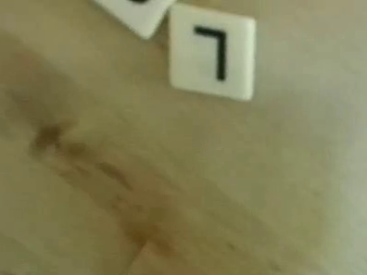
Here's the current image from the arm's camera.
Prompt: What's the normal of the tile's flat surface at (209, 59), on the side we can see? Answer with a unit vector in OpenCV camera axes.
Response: [-0.34, 0.15, -0.93]

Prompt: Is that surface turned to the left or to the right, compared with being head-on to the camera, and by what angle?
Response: left by 18°

